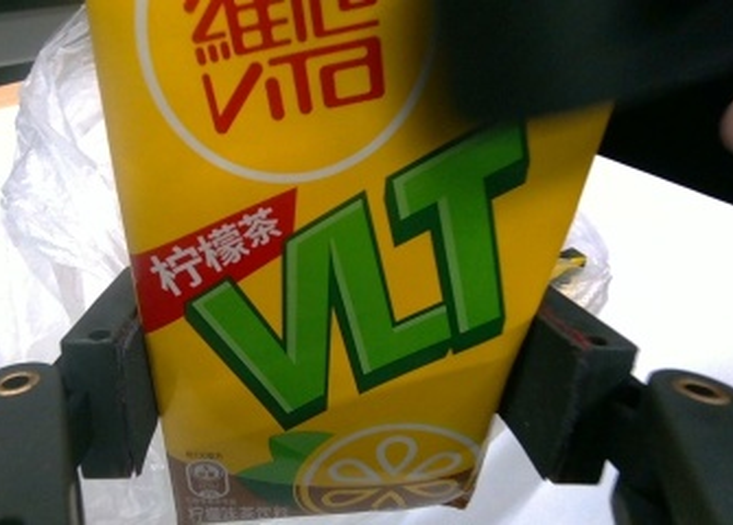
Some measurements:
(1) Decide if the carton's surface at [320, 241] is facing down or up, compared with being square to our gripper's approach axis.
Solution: down
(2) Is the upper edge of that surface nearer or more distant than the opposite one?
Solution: nearer
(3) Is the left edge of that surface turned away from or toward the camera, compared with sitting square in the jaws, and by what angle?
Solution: 1° toward the camera
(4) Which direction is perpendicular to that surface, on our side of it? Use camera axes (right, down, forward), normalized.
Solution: (0.19, 0.45, -0.87)
